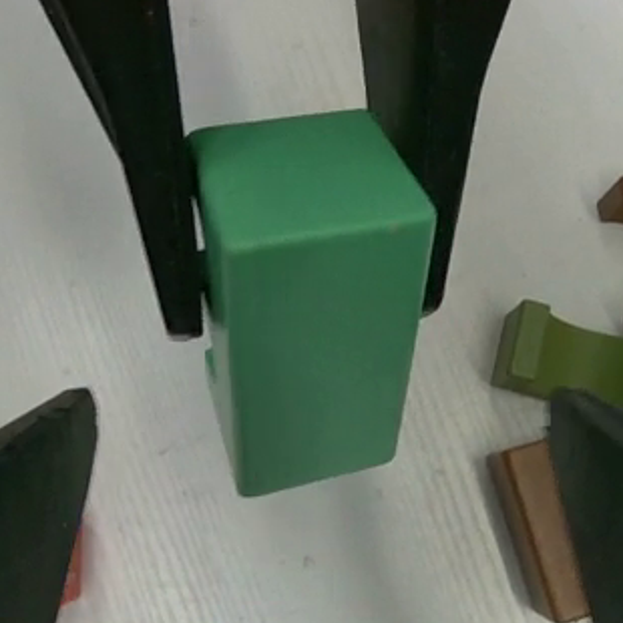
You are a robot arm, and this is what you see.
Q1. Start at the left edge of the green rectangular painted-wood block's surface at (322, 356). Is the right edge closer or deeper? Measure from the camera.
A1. Deeper.

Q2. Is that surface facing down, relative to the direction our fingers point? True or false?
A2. False.

